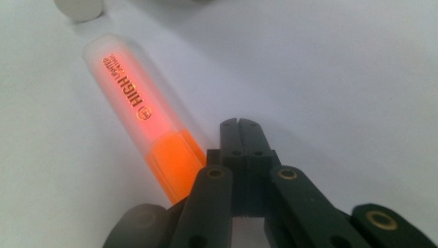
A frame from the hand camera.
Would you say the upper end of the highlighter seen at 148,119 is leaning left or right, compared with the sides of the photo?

left

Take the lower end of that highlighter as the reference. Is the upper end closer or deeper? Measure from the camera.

deeper

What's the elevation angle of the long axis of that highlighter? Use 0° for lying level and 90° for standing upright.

3°

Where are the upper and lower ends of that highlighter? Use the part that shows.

95,39 and 196,189

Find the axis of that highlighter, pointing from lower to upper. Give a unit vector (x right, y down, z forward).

(-0.59, -0.75, 0.28)

